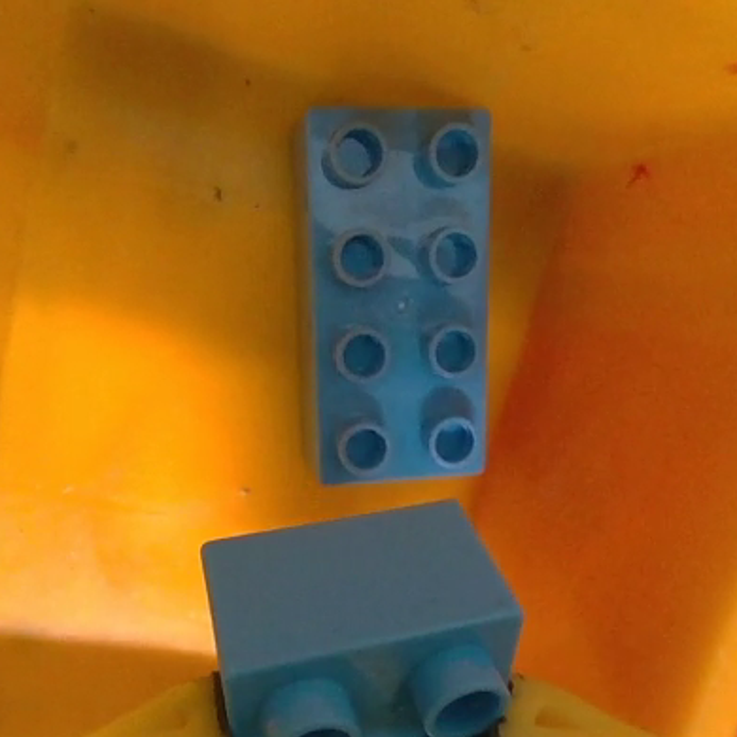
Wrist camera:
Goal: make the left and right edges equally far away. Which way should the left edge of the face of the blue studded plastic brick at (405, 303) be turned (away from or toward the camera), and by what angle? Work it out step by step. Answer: Normal (right, down, forward): (0.12, 0.16, -0.98)
Result: turn it away from the camera by 10 degrees
